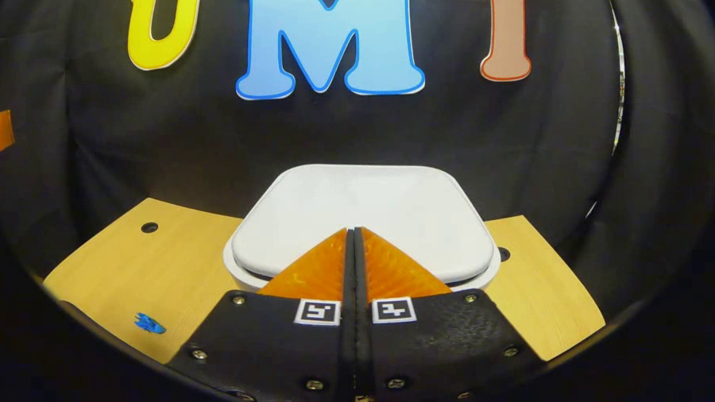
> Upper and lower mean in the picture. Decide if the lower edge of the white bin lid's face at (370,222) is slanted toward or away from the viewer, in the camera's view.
Toward.
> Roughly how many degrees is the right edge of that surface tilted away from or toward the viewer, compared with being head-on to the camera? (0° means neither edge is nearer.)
3 degrees away.
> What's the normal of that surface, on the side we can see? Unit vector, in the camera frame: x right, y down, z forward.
[0.01, -0.83, -0.56]
